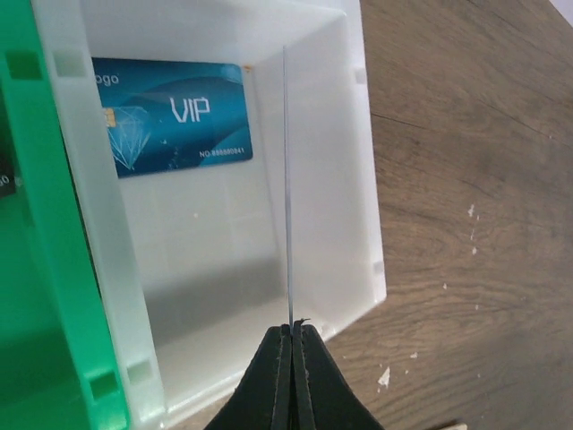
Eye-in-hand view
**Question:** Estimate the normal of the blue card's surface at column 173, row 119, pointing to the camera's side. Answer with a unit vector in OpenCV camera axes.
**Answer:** [0.59, 0.08, -0.81]

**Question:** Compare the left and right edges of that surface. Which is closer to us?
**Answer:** The left edge.

